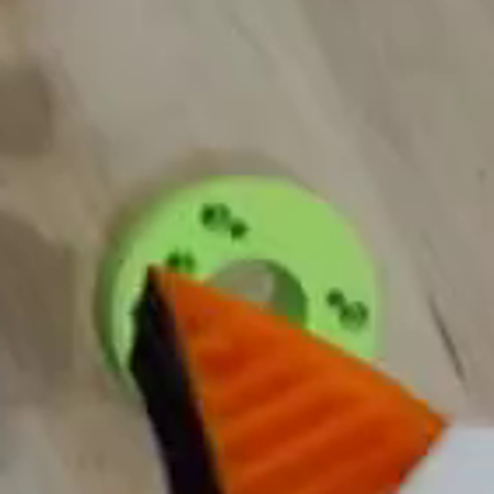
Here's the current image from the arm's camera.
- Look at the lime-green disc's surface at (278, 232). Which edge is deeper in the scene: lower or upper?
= The lower edge
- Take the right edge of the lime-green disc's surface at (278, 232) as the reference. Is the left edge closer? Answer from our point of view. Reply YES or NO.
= YES
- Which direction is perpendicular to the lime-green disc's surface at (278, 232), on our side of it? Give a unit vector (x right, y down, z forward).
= (0.38, 0.15, -0.91)
